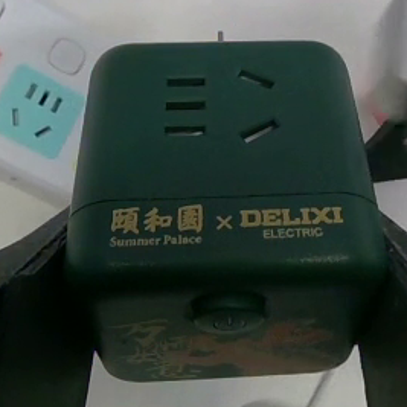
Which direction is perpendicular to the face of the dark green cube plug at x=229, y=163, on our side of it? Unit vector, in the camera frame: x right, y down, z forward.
(-0.05, -0.53, -0.85)
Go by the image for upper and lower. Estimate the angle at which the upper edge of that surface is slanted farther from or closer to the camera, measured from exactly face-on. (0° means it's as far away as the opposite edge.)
36 degrees farther from the camera
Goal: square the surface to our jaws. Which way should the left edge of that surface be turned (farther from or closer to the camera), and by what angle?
turn it 1 degree farther from the camera
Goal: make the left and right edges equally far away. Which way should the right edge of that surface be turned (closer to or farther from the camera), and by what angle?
turn it 1 degree farther from the camera
